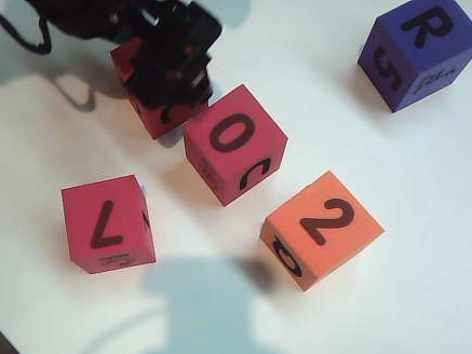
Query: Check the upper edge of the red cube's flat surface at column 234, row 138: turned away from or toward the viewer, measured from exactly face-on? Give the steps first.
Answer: Normal (right, down, forward): [0.03, -0.36, -0.93]
Result: Away.
